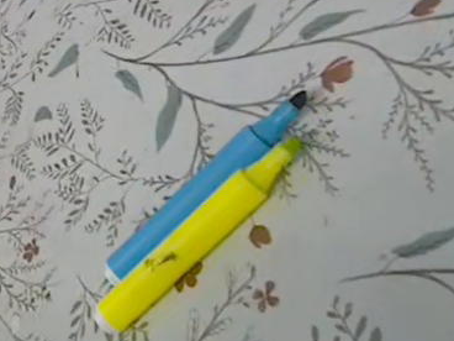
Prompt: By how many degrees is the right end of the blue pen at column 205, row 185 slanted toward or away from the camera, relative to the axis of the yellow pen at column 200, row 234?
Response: away by 1°

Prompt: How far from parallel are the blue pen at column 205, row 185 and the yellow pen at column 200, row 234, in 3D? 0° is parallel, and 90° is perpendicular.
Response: 2°

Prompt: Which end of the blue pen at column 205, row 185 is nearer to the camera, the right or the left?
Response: right

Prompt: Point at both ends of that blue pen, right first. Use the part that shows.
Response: column 308, row 93 and column 107, row 272

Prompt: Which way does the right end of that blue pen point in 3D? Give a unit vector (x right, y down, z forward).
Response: x=0.72, y=-0.66, z=-0.18

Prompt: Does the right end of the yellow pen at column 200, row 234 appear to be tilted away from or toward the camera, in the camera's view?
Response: toward

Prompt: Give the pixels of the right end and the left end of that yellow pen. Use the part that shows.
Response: column 299, row 141 and column 104, row 323

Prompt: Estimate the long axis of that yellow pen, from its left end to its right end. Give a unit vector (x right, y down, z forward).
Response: x=0.70, y=-0.69, z=-0.20

